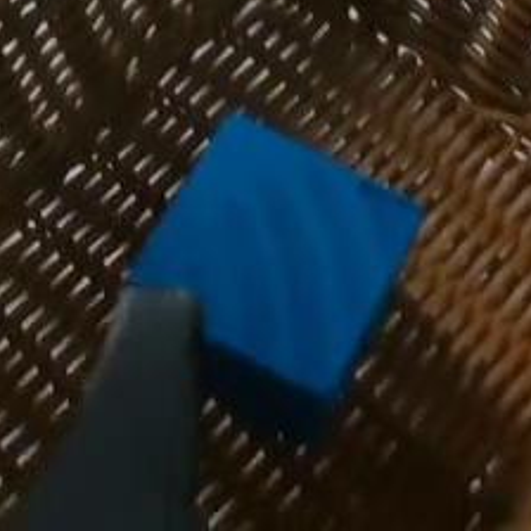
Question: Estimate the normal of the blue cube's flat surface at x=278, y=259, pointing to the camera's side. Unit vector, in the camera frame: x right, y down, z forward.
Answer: (0.05, -0.39, -0.92)

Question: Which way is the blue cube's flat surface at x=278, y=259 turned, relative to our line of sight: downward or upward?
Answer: up

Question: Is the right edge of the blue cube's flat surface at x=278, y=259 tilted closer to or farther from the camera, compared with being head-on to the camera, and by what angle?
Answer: 4 deg farther

